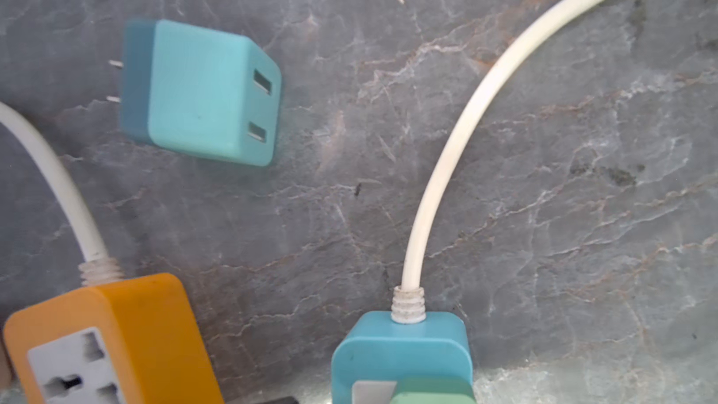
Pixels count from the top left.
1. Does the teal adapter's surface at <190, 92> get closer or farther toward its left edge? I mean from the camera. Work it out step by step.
Normal (right, down, forward): [-0.23, -0.06, -0.97]
Result: farther
